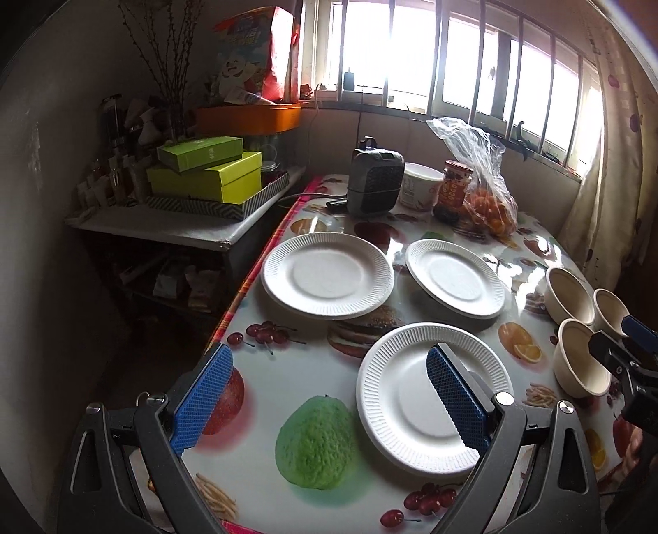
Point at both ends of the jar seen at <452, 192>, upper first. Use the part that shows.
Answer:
<459, 162> and <444, 221>
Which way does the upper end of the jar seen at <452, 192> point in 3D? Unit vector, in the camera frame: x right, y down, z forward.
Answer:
(0.06, -0.79, -0.60)
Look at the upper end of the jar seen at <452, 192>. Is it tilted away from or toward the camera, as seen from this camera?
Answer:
Toward
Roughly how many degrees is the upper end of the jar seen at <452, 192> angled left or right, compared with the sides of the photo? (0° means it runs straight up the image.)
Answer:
15 degrees right
